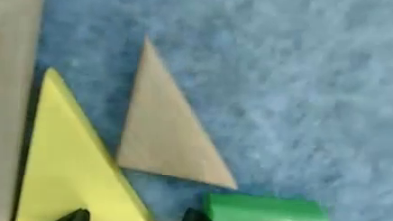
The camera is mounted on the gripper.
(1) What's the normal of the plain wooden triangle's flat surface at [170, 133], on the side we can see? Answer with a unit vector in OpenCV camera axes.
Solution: x=0.15, y=0.38, z=-0.91
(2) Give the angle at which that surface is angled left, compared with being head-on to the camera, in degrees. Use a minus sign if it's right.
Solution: -6
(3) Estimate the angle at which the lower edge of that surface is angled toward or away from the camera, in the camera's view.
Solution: 26 deg away from the camera.
